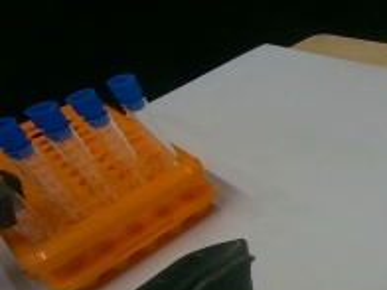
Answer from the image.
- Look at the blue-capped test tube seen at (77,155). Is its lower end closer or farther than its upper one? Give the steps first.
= Ends: lower (112,201); upper (37,104)
Axis, upper to lower (right, down, forward): [0.33, 0.79, 0.52]
Result: farther
